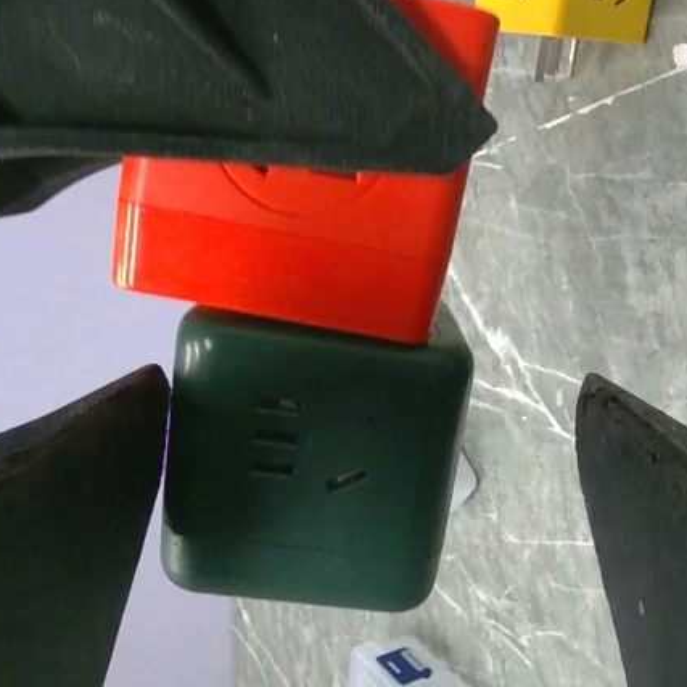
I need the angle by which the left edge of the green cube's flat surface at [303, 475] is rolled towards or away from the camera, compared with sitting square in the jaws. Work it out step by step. Normal (right, down, forward): x=-0.05, y=0.27, z=-0.96
Line between the fingertips: x=1.00, y=0.01, z=-0.08
Result: Towards by 2 deg
